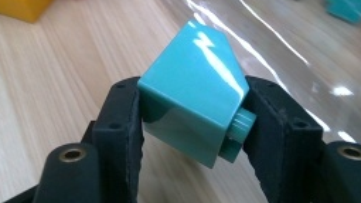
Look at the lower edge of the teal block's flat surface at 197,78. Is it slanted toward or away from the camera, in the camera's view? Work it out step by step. Normal (right, down, forward): [0.04, -0.46, -0.89]
Result: Toward.
